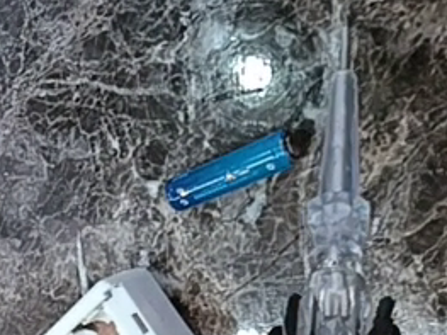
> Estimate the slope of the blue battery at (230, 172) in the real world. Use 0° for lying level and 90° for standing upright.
1°
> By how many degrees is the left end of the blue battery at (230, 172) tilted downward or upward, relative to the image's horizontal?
23° down
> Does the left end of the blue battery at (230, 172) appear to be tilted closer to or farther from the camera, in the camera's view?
farther
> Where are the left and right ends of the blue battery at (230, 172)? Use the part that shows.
(168, 199) and (292, 145)
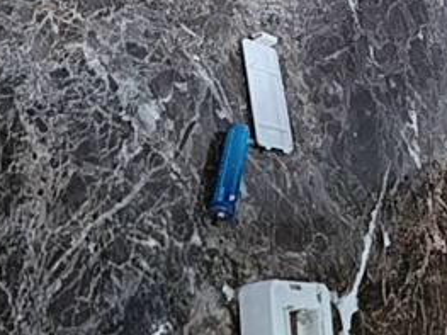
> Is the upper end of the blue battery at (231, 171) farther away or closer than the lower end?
farther away
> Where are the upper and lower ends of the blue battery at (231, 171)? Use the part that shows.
(240, 123) and (221, 219)
